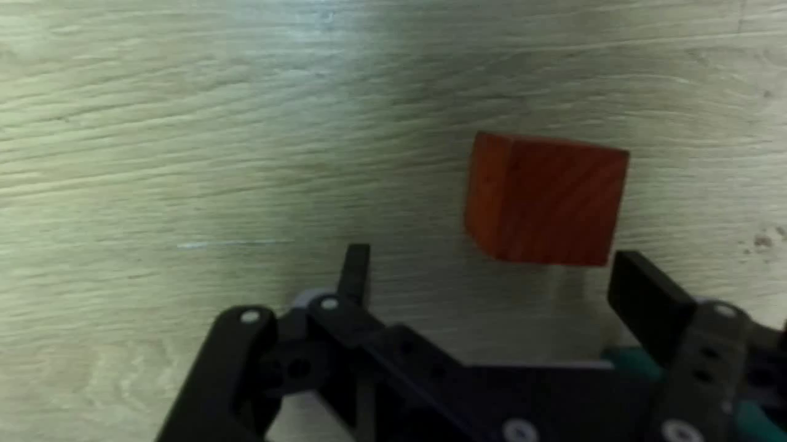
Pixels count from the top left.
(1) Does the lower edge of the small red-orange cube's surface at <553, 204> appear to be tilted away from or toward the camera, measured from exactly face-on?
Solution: Away.
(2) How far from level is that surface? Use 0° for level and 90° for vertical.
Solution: 4 degrees.
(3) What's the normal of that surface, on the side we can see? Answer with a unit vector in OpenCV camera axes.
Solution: (0.02, 0.21, -0.98)
